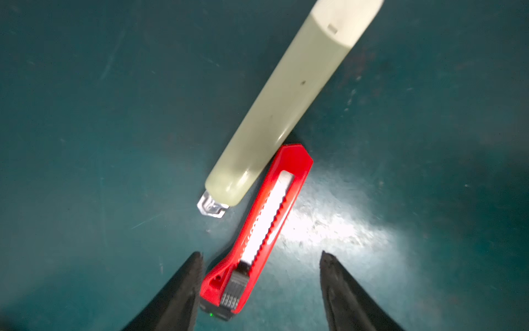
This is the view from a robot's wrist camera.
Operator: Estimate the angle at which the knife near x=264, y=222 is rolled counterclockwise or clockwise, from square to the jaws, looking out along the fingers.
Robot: CW by 26°
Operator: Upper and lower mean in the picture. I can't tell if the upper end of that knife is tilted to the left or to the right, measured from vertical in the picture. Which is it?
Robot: Right
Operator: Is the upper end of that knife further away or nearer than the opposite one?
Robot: Nearer
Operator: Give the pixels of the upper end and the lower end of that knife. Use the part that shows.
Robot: x=302, y=145 and x=214, y=319
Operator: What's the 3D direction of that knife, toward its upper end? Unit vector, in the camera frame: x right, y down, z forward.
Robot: [0.43, -0.86, -0.26]
